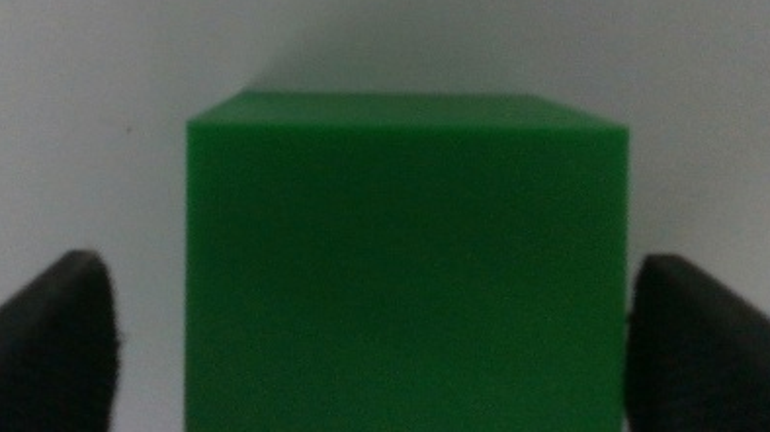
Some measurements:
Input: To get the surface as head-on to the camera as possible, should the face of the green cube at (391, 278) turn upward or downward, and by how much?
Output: Turn it 16 degrees upward.
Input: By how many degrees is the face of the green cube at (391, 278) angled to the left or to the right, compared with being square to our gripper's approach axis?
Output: 1 degree to the right.
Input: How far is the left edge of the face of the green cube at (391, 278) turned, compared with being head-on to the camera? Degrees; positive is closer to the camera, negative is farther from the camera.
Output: 5
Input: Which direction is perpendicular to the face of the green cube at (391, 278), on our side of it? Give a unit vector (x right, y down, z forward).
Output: x=0.08, y=0.20, z=-0.98
